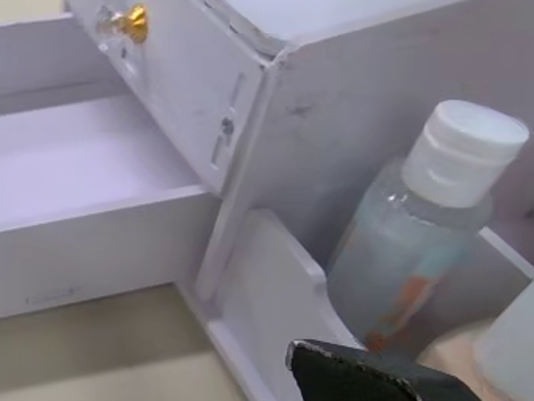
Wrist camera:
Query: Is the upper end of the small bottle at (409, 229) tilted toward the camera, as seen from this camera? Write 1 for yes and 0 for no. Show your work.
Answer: Ends: upper (485, 108); lower (342, 335)
Axis, lower to upper (right, down, forward): x=0.30, y=-0.81, z=-0.50
Result: 1
